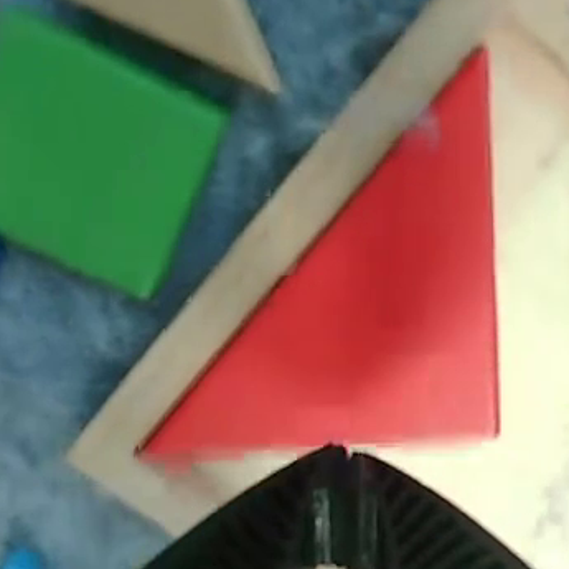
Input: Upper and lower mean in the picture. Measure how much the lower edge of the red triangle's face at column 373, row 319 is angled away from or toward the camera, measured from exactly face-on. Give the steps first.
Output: Normal (right, down, forward): (-0.16, 0.33, -0.93)
Result: 22 degrees away from the camera
